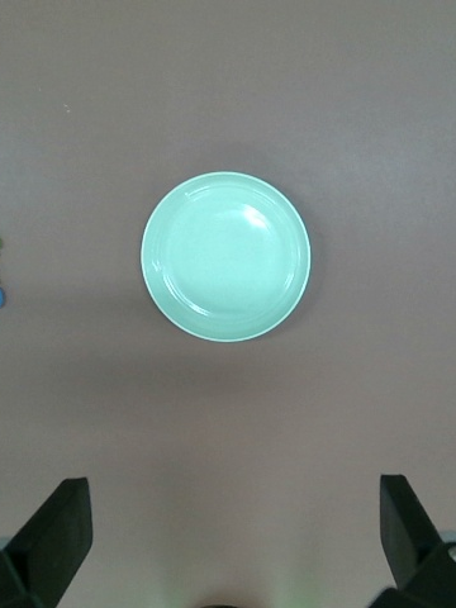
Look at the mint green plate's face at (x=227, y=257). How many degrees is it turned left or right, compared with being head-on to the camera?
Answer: left by 6°
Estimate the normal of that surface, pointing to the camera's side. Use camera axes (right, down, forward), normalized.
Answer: (-0.11, 0.15, -0.98)
